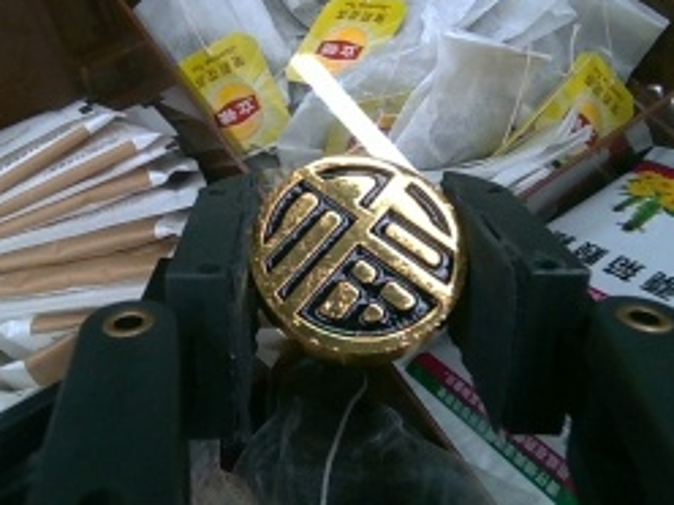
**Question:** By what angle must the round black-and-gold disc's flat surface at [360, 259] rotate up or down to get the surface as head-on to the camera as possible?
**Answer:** turn it down by 25°

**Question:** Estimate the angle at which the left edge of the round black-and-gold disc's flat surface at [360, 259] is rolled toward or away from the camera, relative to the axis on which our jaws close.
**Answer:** away by 5°

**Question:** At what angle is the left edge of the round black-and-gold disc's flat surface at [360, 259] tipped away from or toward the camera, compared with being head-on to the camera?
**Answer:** 0°

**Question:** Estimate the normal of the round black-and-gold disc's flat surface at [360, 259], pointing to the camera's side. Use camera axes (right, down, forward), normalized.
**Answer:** [-0.03, -0.43, -0.90]

